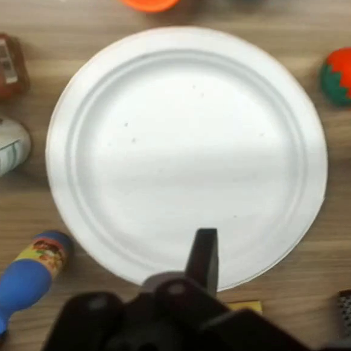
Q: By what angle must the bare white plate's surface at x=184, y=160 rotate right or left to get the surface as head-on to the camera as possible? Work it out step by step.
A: Normal (right, down, forward): [-0.10, 0.30, -0.95]
Result: turn it right by 5 deg
